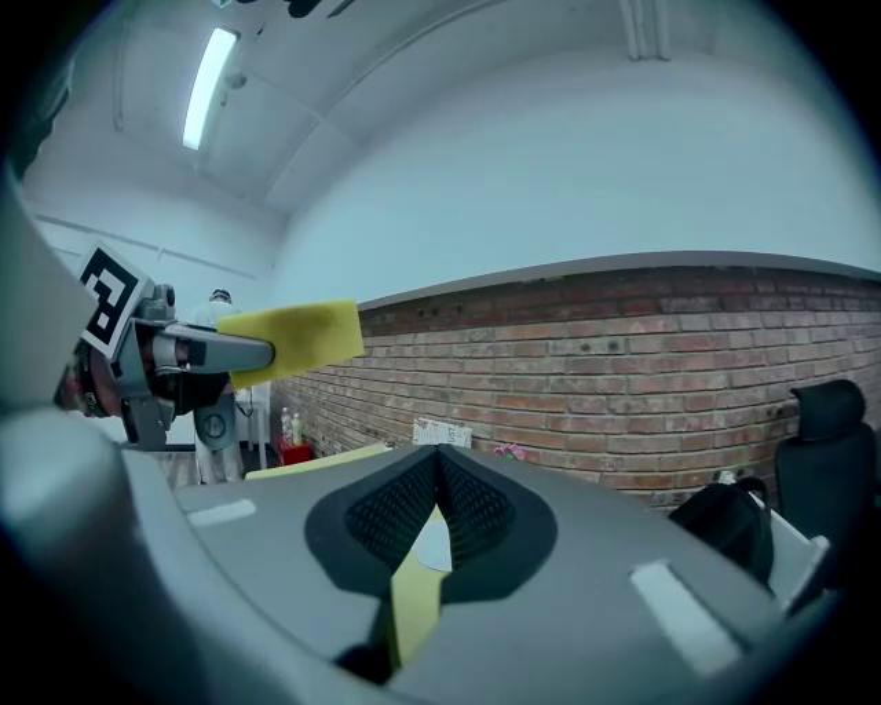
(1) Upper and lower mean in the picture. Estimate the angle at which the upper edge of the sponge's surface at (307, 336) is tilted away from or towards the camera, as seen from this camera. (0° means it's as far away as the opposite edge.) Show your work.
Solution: Normal (right, down, forward): x=0.68, y=0.09, z=-0.73
Result: Towards the camera by 2 degrees
